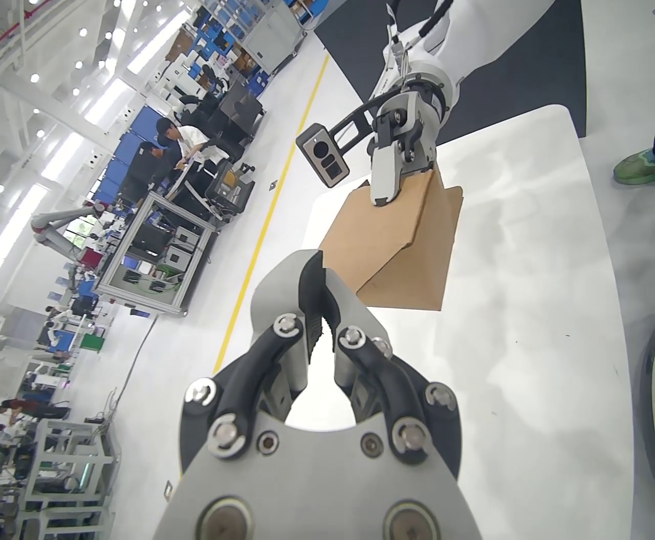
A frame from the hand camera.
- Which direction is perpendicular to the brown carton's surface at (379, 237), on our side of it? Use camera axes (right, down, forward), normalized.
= x=-0.54, y=-0.58, z=-0.61
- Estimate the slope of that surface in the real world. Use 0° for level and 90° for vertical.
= 12 deg
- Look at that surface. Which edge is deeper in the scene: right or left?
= left
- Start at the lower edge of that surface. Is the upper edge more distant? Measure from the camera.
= yes
